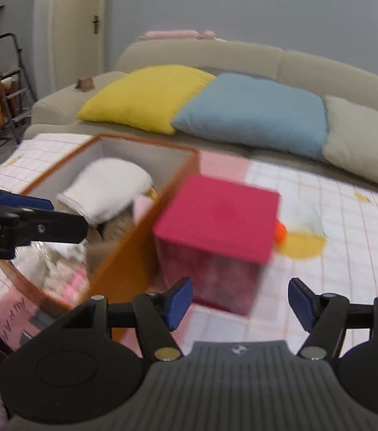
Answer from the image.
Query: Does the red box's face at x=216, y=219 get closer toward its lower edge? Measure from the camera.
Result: Yes
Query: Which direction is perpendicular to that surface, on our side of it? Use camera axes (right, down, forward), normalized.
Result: [-0.03, -0.73, -0.68]
